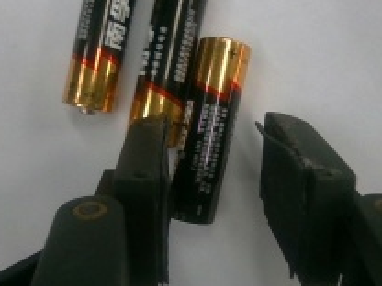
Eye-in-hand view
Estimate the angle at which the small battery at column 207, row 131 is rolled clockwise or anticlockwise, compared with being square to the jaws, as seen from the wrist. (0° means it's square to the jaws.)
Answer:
clockwise by 11 deg
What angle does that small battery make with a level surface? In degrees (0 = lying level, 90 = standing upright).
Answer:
1 deg
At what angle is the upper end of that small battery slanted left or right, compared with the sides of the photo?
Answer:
right by 11 deg
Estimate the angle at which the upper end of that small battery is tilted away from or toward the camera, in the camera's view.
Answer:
toward the camera by 1 deg
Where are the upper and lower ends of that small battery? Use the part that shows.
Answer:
column 225, row 37 and column 190, row 222
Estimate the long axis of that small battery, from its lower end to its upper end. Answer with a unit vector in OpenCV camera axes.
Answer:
x=0.19, y=-0.98, z=-0.05
